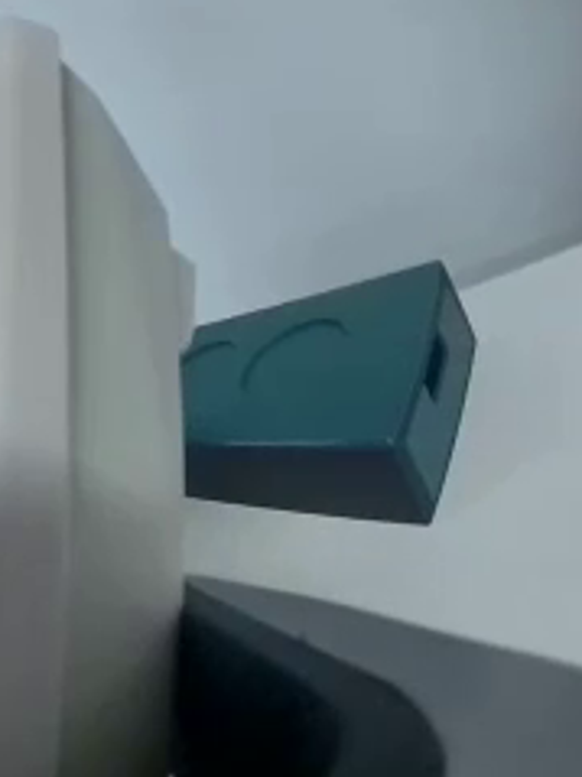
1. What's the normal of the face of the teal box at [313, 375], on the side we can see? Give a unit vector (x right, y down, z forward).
(-0.45, -0.71, -0.54)
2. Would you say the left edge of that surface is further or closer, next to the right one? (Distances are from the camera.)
Further
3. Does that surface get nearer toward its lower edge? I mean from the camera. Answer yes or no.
Yes
